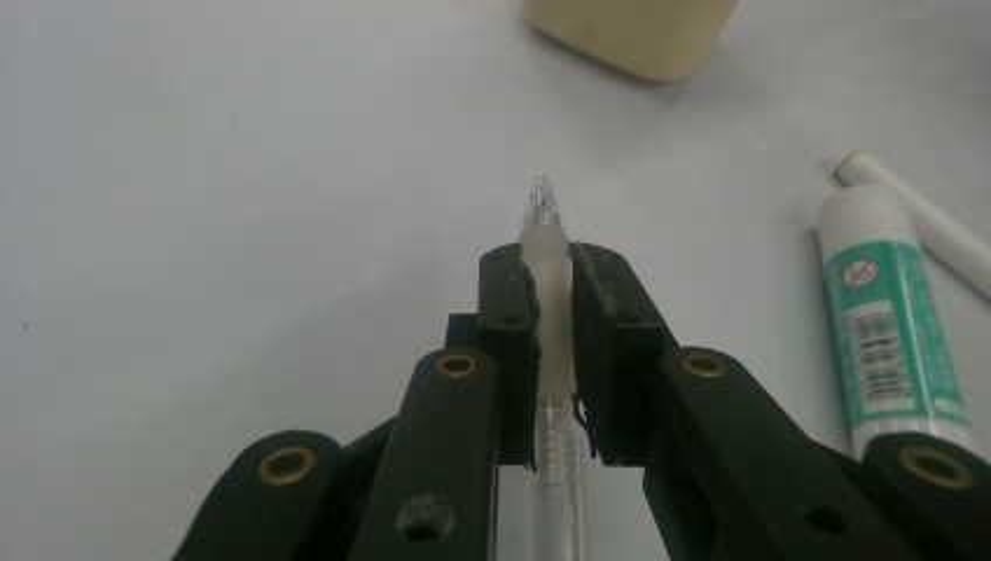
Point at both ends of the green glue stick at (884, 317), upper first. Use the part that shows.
(857, 186) and (915, 458)
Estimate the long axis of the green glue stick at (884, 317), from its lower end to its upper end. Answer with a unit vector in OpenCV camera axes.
x=0.21, y=-0.83, z=0.51
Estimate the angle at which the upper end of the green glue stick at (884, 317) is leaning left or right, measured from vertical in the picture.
left by 12°
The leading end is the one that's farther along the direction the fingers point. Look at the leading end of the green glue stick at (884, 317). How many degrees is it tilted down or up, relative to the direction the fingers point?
up by 41°
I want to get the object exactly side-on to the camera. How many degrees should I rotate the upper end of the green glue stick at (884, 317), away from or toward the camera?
turn it toward the camera by 30°
